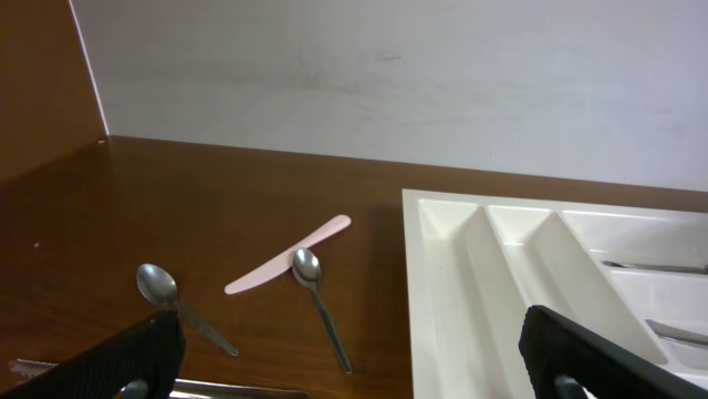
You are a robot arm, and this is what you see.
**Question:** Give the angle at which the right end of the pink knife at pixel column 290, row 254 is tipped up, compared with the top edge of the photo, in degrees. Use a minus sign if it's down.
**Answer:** 35

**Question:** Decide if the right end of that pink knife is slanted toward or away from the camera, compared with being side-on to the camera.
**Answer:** Away.

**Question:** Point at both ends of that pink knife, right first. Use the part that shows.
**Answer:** column 347, row 215 and column 228, row 297

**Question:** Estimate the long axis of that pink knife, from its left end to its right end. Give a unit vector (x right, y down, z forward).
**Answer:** x=0.60, y=-0.39, z=0.70

